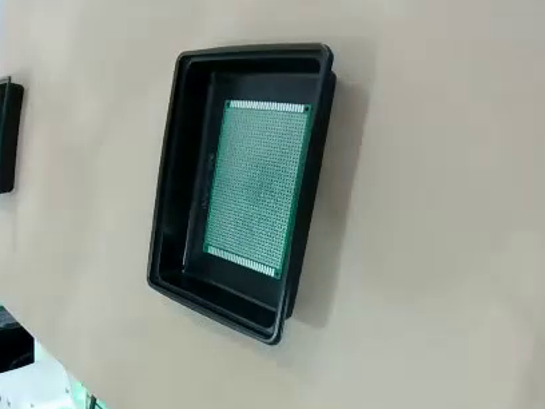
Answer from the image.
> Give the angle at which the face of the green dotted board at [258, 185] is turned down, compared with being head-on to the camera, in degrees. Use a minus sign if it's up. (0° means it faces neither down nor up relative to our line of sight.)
-5
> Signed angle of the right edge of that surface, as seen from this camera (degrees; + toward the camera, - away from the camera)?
42
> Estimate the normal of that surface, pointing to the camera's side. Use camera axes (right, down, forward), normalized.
x=-0.64, y=-0.04, z=-0.77
